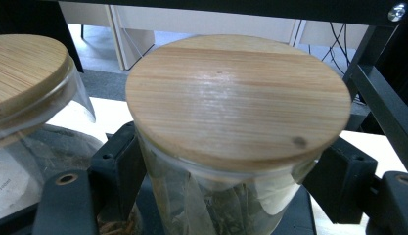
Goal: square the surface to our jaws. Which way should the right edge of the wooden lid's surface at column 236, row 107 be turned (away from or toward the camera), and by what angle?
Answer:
0°
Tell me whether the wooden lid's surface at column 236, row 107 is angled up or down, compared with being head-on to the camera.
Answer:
up
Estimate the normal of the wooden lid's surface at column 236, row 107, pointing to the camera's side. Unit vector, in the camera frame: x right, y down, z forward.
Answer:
x=0.02, y=-0.72, z=-0.69
